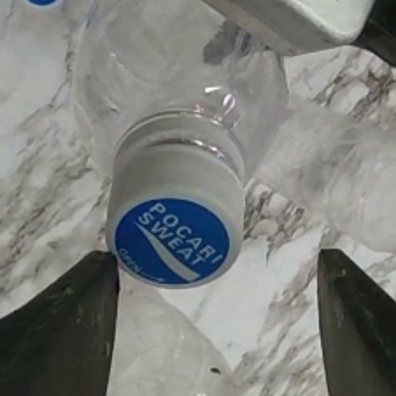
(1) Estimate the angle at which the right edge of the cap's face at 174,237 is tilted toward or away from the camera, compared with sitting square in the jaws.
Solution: 5° away from the camera
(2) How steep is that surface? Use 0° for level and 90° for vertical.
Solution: 29°
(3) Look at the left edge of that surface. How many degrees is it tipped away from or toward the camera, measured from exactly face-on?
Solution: 1° toward the camera
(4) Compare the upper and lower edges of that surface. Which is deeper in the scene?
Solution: the lower edge
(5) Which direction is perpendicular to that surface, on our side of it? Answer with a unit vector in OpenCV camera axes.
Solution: x=0.03, y=0.54, z=-0.84
